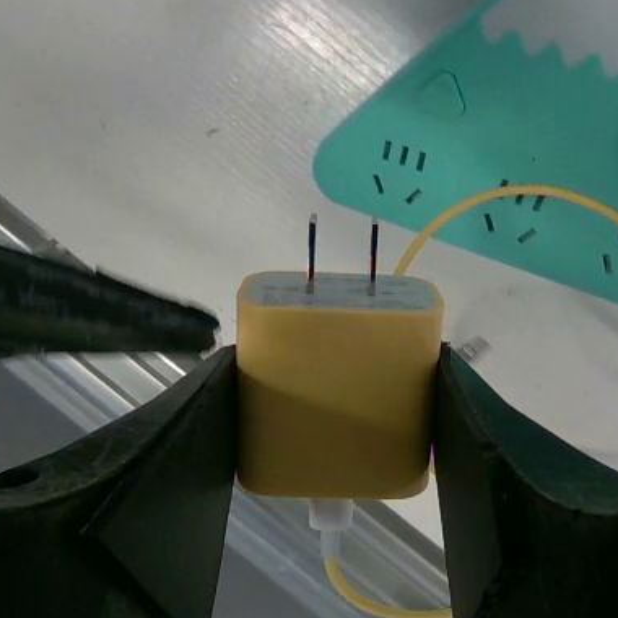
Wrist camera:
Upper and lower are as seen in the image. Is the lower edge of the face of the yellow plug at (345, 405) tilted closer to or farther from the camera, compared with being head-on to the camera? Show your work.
Normal (right, down, forward): (-0.05, 0.25, -0.97)
Result: farther from the camera
